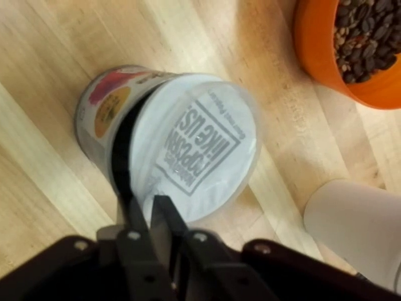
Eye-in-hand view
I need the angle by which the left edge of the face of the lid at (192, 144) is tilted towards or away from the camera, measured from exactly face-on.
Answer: Towards the camera by 29 deg
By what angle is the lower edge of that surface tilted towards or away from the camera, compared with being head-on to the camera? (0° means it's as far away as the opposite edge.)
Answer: Away from the camera by 16 deg
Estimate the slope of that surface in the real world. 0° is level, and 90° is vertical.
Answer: 1 deg
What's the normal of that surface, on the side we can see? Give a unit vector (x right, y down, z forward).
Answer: [0.48, 0.26, -0.84]
